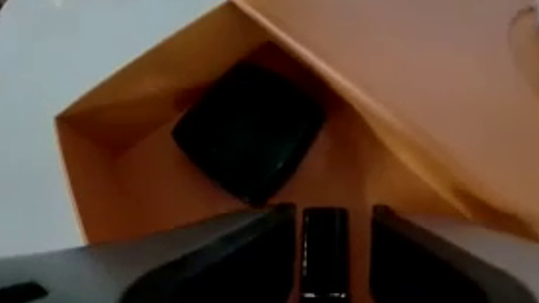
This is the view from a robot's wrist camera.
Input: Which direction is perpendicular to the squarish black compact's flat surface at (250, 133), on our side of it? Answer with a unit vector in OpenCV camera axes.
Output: (-0.21, -0.34, -0.92)
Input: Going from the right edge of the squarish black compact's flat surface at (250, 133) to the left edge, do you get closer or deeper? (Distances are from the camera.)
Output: Deeper
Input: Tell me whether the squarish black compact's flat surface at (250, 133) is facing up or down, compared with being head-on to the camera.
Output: Up
